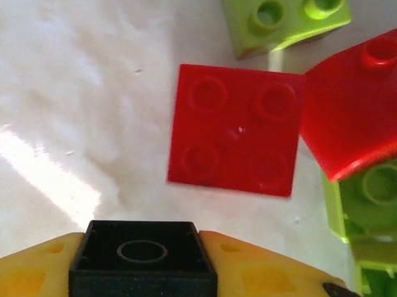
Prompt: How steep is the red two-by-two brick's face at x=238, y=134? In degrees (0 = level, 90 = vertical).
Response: 3°

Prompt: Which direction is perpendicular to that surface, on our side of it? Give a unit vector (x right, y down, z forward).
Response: x=0.01, y=0.09, z=-1.00

